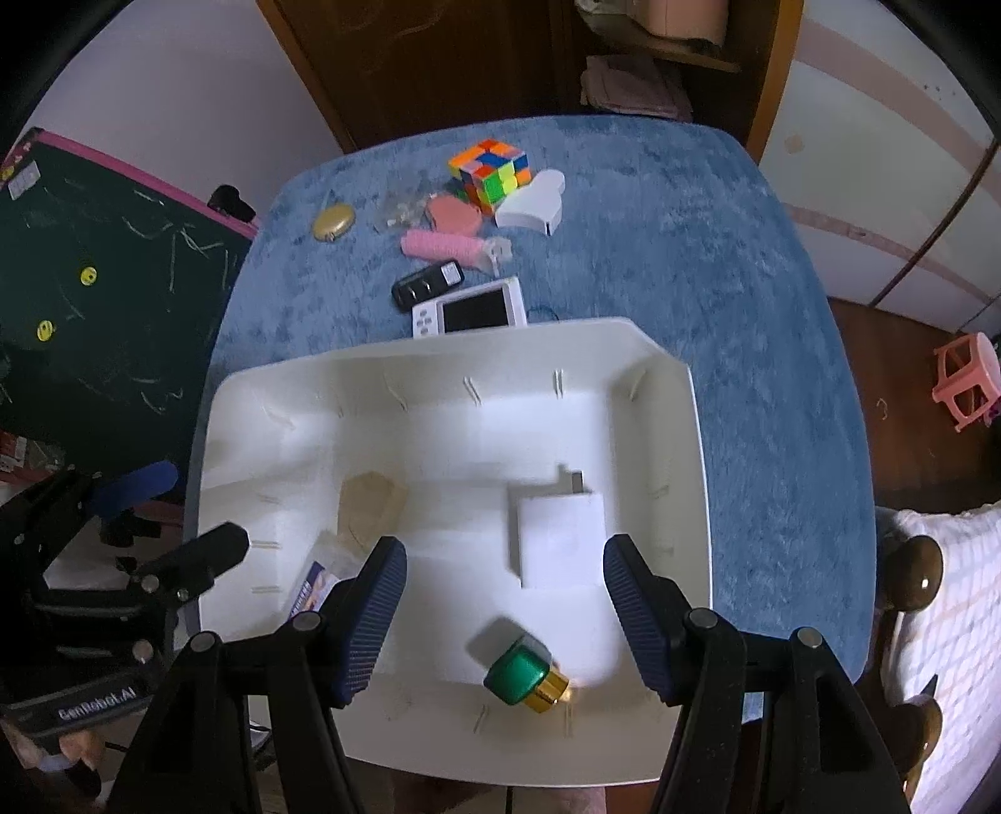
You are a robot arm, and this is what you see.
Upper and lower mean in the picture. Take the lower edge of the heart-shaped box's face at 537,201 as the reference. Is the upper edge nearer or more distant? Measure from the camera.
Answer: More distant
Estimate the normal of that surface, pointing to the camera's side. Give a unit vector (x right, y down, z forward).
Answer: x=-0.15, y=-0.34, z=-0.93
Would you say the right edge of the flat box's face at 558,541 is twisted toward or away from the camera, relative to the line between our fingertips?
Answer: Toward
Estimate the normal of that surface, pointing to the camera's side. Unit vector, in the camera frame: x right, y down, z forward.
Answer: x=-0.16, y=-0.32, z=-0.93
